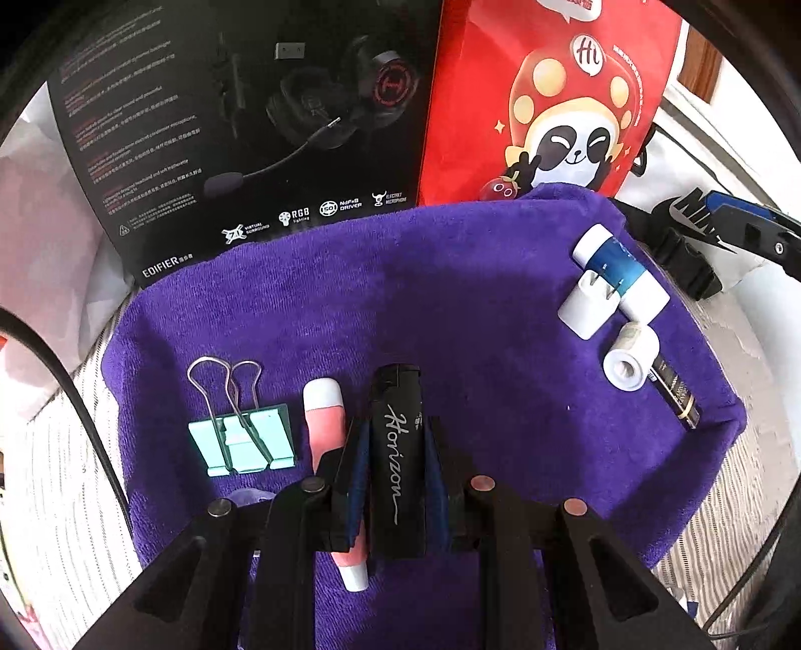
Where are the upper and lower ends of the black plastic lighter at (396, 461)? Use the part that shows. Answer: (395, 364) and (398, 558)
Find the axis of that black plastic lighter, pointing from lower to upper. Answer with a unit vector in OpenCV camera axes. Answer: x=-0.02, y=-0.86, z=0.50
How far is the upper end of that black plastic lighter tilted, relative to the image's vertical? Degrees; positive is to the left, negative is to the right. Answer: 1
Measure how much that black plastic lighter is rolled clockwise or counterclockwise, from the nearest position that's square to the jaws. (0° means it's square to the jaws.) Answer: 1 deg counterclockwise
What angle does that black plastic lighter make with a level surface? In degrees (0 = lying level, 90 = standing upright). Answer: 2 deg
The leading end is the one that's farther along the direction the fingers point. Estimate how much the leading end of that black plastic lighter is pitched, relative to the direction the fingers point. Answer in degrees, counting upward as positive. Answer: 48
